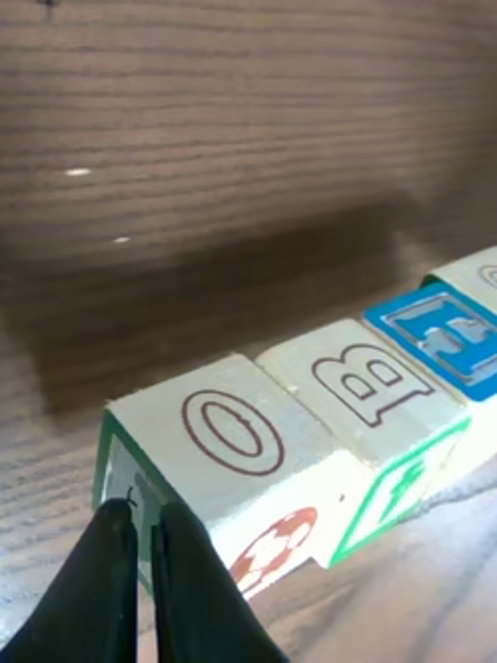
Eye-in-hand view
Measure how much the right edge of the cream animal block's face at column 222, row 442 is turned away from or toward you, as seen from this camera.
away by 15°

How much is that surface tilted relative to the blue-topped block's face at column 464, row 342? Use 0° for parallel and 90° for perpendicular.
2°

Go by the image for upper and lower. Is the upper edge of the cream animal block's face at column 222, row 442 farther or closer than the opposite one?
farther

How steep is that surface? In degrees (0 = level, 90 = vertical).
54°

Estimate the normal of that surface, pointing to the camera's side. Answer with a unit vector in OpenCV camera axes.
[0.22, -0.73, -0.65]

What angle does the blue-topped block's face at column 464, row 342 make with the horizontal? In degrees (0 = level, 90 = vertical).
53°

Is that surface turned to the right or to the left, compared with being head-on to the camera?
right

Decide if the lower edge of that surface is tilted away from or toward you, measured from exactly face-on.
toward

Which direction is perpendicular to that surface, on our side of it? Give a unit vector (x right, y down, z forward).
[0.26, -0.72, -0.64]

